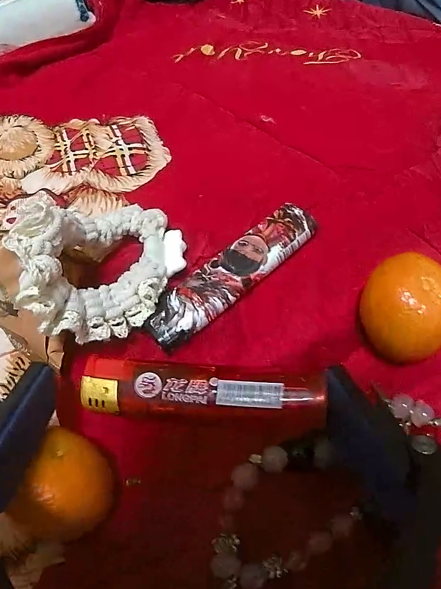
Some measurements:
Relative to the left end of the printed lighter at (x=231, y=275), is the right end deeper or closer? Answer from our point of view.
deeper
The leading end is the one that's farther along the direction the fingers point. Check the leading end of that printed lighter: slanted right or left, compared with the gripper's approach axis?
right
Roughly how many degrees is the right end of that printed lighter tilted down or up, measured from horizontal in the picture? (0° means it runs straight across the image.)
up by 40 deg
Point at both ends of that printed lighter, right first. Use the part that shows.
(x=307, y=211) and (x=153, y=338)
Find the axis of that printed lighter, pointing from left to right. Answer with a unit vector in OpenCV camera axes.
[0.74, -0.61, 0.29]
